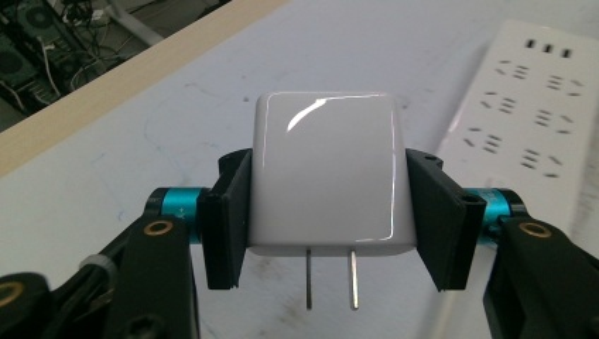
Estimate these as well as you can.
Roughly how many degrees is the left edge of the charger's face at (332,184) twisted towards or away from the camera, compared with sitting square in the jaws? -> 2 deg away from the camera
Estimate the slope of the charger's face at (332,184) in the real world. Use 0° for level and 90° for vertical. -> 11 deg
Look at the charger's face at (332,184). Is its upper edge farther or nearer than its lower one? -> farther
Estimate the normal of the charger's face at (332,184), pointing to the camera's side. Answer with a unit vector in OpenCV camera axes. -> [-0.03, -0.35, -0.94]
